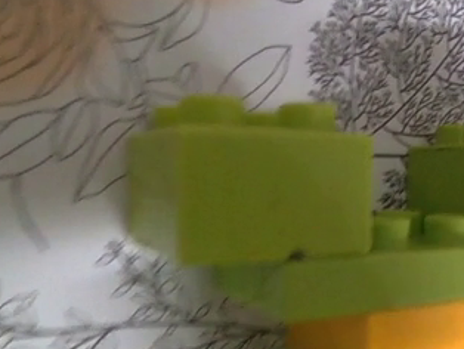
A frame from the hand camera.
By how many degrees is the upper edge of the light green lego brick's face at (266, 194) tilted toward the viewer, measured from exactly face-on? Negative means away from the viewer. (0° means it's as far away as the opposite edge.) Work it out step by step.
Normal (right, down, forward): [0.36, -0.01, -0.93]
Result: 1
